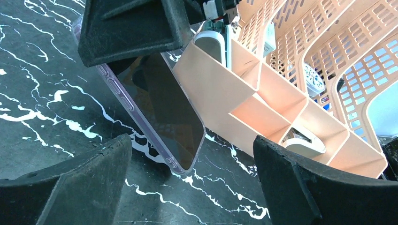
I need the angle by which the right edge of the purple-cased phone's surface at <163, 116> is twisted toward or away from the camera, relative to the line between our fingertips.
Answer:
55 deg away
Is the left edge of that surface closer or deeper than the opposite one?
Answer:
Closer
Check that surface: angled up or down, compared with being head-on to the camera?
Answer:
Up
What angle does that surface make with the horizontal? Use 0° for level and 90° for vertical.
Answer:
26 deg
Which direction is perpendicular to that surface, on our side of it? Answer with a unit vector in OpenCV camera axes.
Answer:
x=0.83, y=-0.24, z=-0.51
